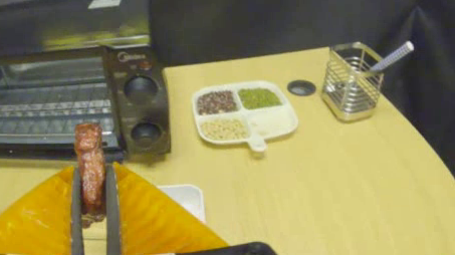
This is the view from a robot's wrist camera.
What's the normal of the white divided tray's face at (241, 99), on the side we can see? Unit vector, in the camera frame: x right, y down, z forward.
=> x=0.01, y=-0.73, z=-0.68
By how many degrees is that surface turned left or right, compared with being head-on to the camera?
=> right by 2°
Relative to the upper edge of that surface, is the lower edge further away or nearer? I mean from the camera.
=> nearer
